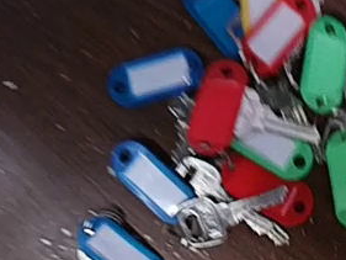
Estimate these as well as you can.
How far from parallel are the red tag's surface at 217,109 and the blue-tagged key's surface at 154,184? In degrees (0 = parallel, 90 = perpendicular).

24°

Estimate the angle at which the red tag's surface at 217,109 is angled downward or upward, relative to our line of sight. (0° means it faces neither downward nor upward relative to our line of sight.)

25° up

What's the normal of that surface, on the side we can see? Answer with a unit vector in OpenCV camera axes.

(-0.19, -0.38, -0.91)

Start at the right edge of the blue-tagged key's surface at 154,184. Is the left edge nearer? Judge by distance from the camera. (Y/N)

N

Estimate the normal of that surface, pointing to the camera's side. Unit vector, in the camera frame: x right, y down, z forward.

(-0.19, 0.02, -0.98)

